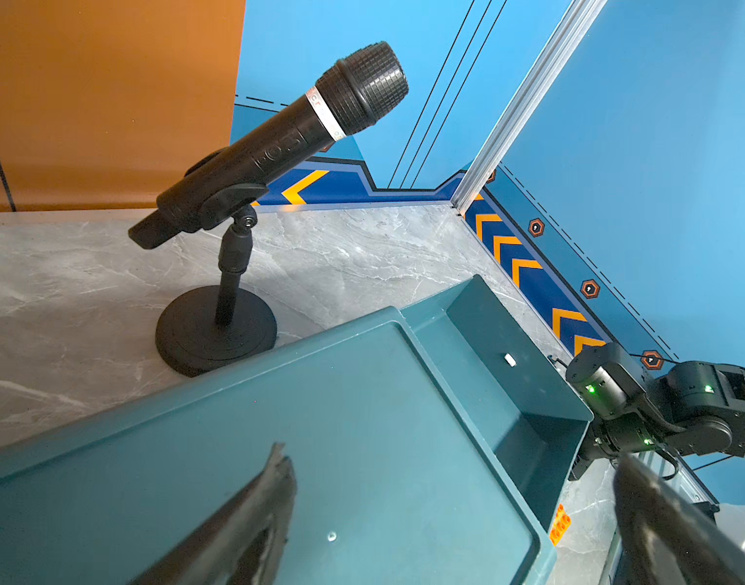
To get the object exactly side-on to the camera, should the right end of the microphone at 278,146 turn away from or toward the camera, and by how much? Turn it away from the camera by 15 degrees
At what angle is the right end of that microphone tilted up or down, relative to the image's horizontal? Up by 35 degrees
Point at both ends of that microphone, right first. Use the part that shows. 398,61 and 138,245
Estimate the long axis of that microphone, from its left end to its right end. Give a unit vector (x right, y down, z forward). (0.81, -0.53, -0.25)
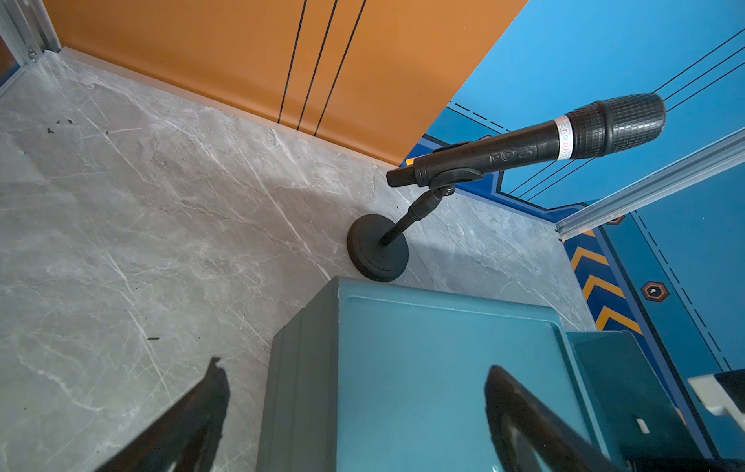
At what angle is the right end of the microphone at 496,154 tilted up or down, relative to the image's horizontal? Up by 14 degrees
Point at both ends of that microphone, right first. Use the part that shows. 666,113 and 387,180
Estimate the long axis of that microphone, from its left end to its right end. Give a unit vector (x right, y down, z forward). (0.91, -0.13, -0.39)
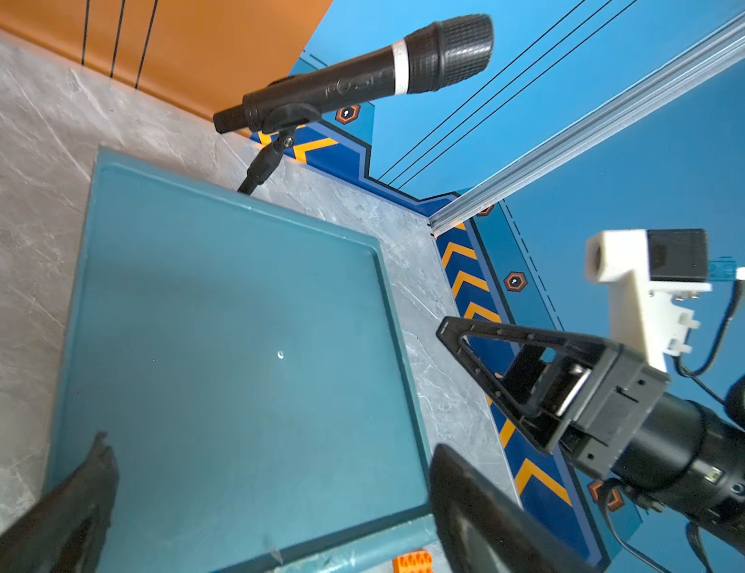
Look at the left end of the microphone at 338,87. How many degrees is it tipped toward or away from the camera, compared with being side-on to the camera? Away by 4 degrees
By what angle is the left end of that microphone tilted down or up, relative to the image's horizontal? Down by 17 degrees
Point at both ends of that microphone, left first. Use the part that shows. 214,126 and 493,39
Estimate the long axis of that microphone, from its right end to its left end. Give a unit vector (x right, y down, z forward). (-0.99, 0.11, 0.04)
